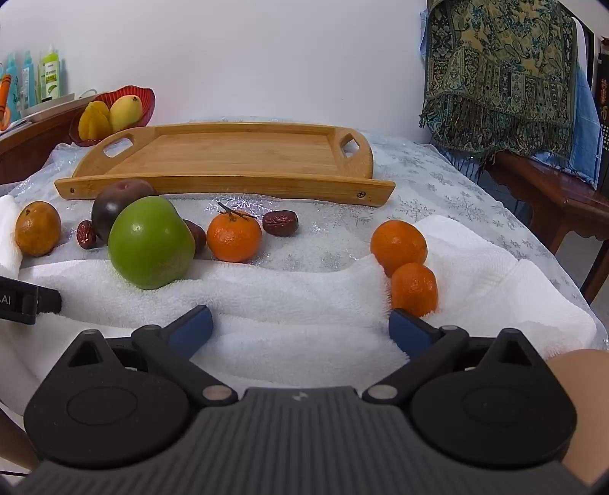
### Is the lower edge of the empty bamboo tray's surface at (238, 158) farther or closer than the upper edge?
closer

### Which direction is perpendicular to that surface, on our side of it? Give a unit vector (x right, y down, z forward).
(0.07, -0.82, -0.57)

